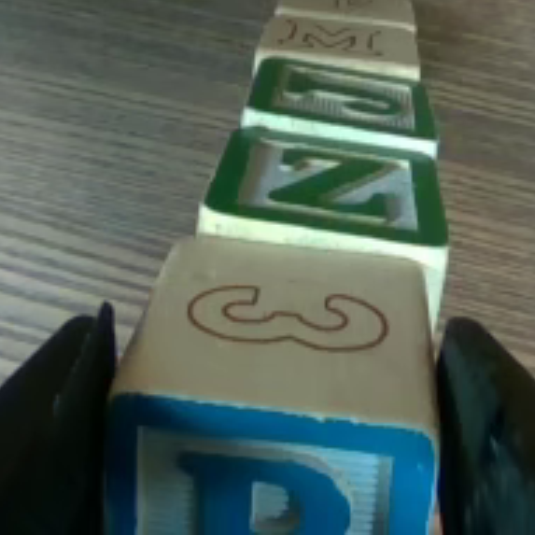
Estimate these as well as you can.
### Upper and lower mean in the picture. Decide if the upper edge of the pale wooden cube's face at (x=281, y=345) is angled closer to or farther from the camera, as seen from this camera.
Farther from the camera

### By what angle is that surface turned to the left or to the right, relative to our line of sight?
To the right by 5°

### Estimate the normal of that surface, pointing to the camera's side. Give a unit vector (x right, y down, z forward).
x=0.05, y=-0.85, z=-0.52

